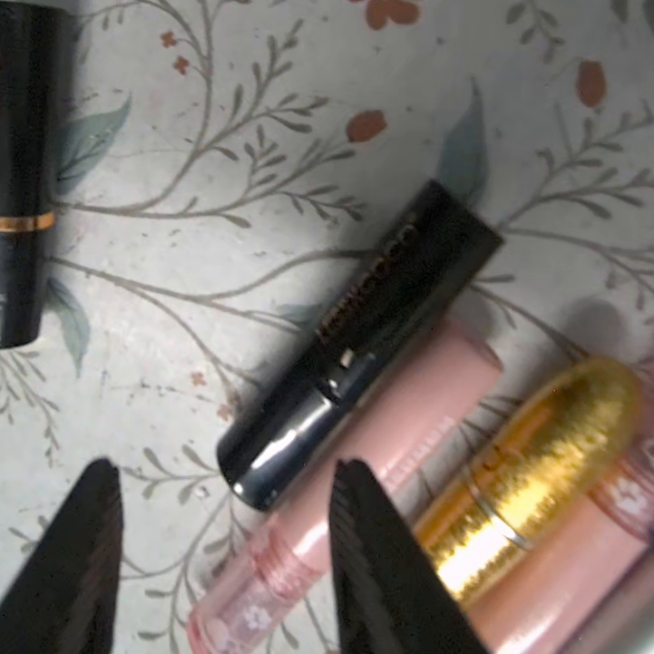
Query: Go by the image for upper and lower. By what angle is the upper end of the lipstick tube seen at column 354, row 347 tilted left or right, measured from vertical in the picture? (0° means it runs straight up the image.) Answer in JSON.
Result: {"direction": "right", "degrees": 39}
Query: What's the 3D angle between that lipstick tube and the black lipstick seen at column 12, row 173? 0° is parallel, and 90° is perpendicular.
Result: 31 degrees.
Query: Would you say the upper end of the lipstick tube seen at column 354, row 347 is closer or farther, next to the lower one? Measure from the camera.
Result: Closer.
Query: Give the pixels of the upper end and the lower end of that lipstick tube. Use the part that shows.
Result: column 467, row 208 and column 234, row 493
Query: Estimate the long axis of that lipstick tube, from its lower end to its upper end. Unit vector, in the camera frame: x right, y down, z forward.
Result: (0.63, -0.72, -0.30)
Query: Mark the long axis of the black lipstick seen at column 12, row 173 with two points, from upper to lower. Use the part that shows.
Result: column 21, row 2 and column 3, row 348
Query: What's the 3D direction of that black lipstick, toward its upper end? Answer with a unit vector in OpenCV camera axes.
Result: (0.15, -0.92, -0.38)
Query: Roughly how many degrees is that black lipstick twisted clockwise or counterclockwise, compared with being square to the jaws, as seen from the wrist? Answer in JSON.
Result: {"direction": "clockwise", "degrees": 6}
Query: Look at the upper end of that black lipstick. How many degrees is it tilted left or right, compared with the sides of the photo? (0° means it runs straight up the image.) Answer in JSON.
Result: {"direction": "right", "degrees": 3}
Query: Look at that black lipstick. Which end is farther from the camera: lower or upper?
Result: Lower.
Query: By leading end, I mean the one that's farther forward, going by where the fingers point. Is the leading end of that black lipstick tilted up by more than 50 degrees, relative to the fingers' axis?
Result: Yes.
